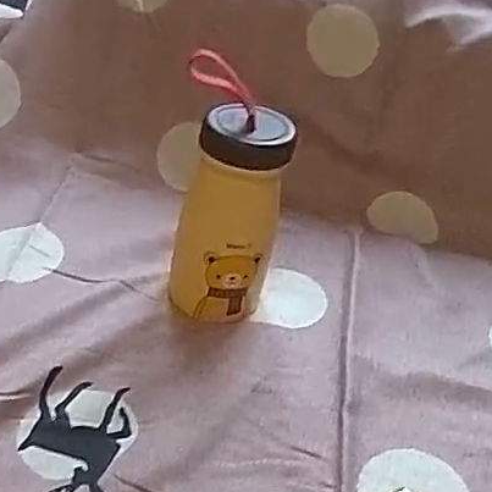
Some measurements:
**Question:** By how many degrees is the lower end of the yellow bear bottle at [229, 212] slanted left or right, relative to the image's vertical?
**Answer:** left by 13°

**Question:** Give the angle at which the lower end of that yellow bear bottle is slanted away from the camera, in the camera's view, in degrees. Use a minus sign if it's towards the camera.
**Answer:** 26

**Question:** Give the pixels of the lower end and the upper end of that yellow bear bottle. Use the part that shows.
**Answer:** [205, 321] and [256, 104]

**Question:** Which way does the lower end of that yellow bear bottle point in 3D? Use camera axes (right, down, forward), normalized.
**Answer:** [-0.21, 0.86, 0.47]

